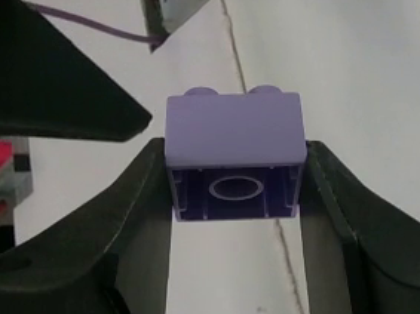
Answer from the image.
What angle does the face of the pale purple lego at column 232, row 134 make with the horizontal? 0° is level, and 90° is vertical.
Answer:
58°
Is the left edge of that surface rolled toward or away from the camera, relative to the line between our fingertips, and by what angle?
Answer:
toward by 2°
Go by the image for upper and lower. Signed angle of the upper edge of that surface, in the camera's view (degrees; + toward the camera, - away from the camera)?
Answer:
-32
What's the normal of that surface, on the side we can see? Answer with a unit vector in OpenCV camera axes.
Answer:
(-0.01, -0.50, -0.87)
